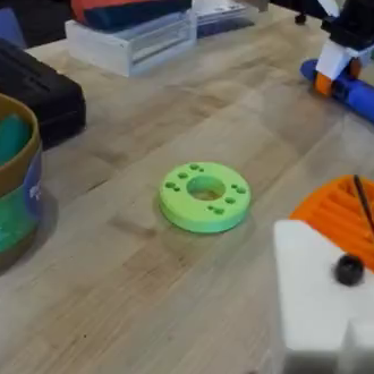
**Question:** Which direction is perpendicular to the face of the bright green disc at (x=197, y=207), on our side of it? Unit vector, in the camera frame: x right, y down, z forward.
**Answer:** [0.04, -0.75, -0.66]

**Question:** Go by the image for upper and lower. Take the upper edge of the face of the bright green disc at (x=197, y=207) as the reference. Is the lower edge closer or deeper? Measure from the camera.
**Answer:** Closer.

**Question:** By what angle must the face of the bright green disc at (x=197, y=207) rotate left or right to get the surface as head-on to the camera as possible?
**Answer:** Turn it left by 5 degrees.

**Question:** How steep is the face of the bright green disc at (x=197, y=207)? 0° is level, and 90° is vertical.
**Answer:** 1 degree.

